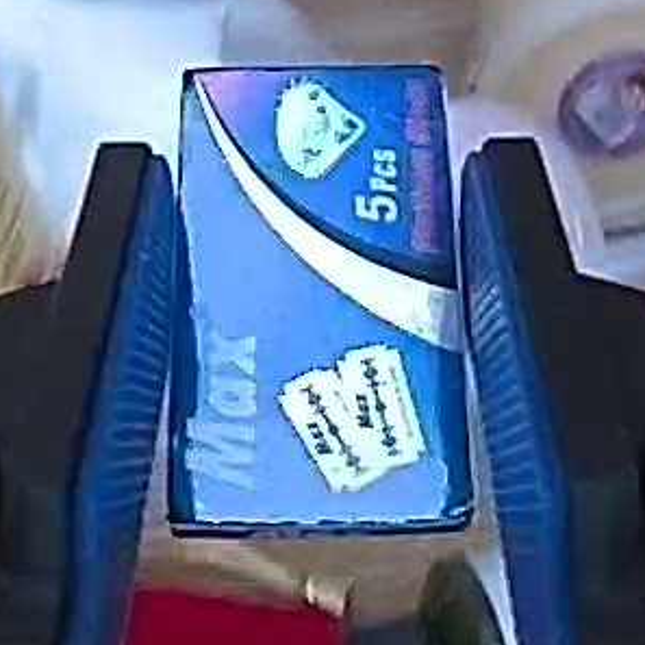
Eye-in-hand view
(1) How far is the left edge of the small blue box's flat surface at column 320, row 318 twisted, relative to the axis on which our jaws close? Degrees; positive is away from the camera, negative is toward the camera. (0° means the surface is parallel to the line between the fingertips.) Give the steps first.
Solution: Normal (right, down, forward): [-0.01, -0.29, -0.96]
Line between the fingertips: [1.00, 0.00, 0.01]
Result: 1
